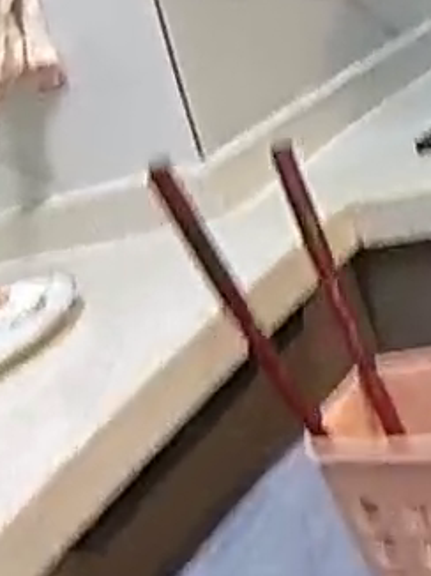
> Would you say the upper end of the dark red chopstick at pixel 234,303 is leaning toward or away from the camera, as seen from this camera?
toward
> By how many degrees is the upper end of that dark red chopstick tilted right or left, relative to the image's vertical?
left by 31°
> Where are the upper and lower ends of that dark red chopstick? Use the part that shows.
155,163 and 318,440
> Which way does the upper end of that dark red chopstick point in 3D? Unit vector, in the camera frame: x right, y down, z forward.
[-0.52, -0.83, -0.20]
